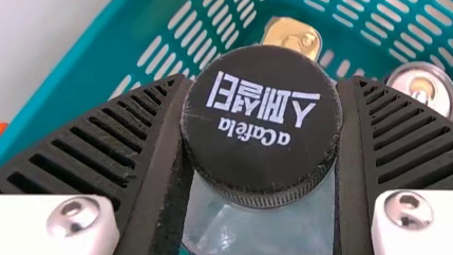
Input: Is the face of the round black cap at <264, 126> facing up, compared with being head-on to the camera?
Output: Yes
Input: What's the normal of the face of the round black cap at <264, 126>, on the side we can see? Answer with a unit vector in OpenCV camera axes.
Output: [-0.18, -0.31, -0.93]
